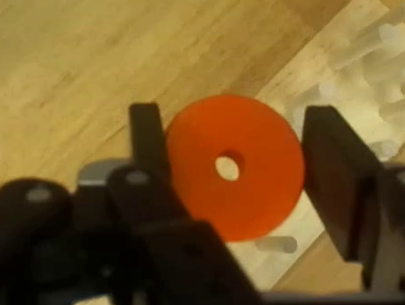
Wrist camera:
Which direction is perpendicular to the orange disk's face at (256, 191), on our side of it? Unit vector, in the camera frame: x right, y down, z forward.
(0.12, -0.14, -0.98)
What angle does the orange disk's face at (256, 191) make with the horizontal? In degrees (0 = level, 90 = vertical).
6 deg
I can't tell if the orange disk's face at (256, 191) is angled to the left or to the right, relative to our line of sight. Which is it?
right
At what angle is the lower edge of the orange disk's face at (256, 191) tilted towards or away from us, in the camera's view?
5 deg towards
